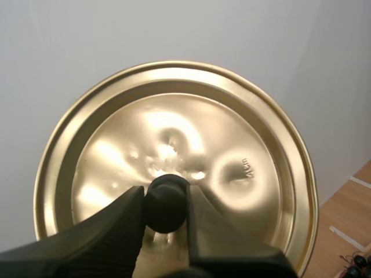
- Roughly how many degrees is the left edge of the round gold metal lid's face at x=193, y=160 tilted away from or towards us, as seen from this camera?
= Away by 4 degrees.
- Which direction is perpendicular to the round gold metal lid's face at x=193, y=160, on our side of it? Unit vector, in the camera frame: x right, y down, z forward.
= [-0.11, -0.11, -0.99]
